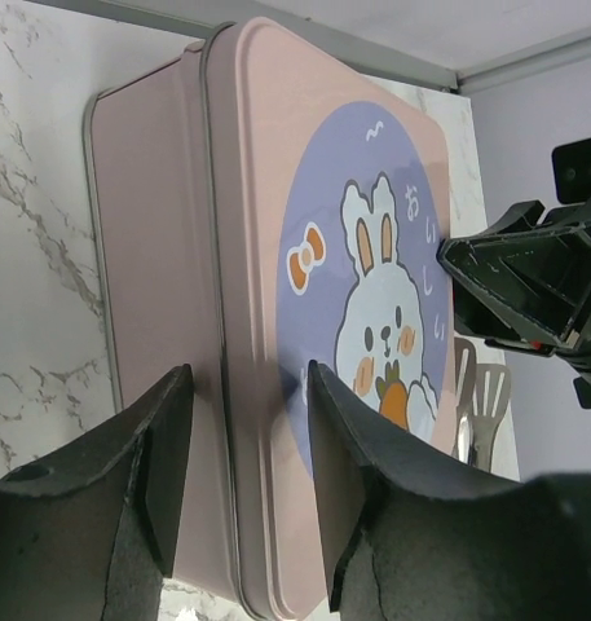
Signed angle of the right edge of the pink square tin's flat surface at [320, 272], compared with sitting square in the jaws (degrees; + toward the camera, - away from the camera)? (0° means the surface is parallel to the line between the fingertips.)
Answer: -53
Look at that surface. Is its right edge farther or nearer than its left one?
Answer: farther
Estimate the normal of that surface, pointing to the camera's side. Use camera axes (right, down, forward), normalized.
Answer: (0.84, 0.01, -0.54)
